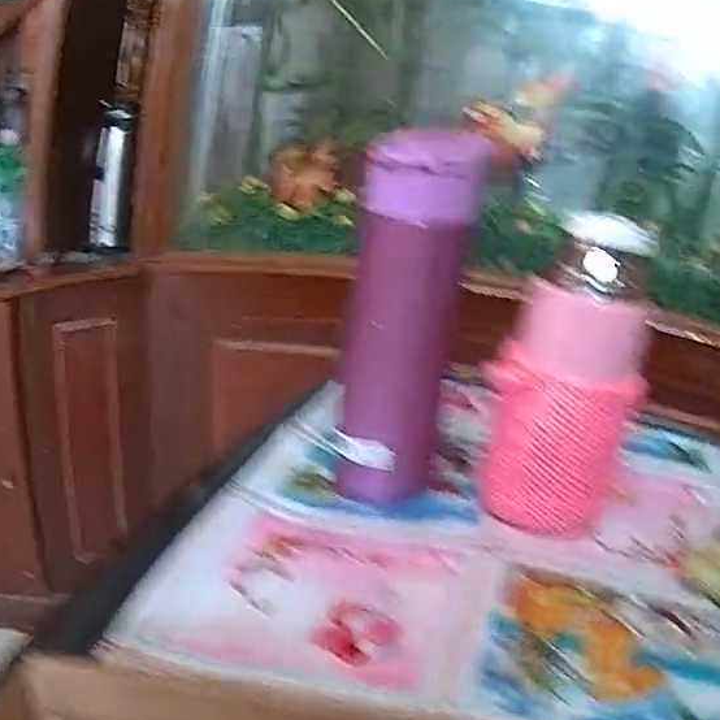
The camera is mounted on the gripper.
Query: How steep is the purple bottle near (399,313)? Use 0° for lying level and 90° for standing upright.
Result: 88°
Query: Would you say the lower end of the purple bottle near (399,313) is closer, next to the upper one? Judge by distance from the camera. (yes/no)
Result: no
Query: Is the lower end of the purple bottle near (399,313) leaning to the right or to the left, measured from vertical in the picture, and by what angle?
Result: left by 7°
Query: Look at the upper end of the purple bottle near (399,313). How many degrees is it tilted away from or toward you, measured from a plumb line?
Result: away by 1°
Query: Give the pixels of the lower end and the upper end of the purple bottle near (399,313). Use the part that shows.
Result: (380,503) and (427,127)
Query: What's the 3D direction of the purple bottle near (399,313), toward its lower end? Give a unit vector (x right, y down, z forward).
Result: x=-0.06, y=0.96, z=0.28
